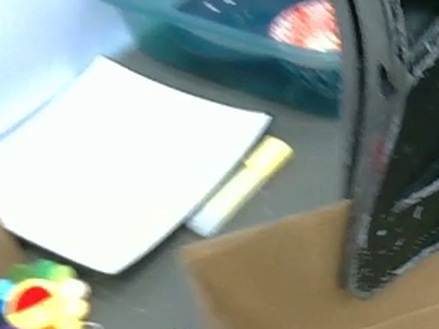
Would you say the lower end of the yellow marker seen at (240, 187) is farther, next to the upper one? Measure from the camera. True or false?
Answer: false
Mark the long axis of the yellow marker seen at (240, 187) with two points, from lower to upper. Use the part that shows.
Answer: (197, 234) and (283, 141)
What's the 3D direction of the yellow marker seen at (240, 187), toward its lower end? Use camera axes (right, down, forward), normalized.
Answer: x=-0.61, y=0.62, z=-0.48
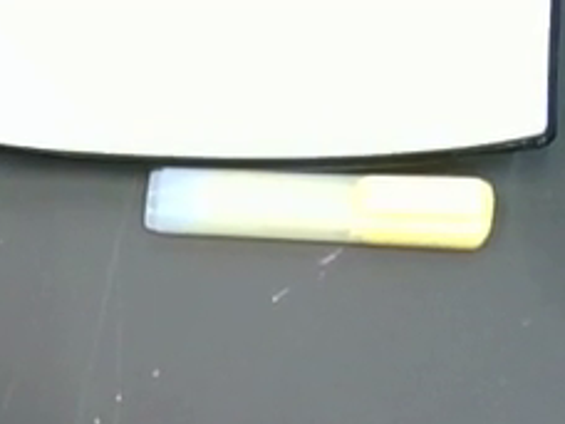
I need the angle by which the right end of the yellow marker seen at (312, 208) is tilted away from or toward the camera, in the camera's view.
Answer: 0 deg
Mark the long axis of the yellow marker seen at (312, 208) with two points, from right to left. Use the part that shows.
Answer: (493, 217) and (146, 200)
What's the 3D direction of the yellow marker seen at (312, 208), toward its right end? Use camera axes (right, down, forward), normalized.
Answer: x=0.99, y=0.10, z=-0.03
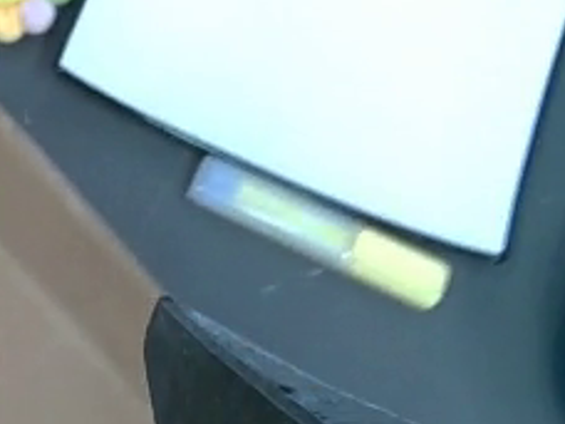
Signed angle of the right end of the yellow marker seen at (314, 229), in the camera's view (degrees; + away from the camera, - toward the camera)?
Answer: 13
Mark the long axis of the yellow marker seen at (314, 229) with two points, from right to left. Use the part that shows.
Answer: (445, 292) and (195, 173)
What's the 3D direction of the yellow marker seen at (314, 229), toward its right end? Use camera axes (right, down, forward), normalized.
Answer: x=0.88, y=0.44, z=0.19
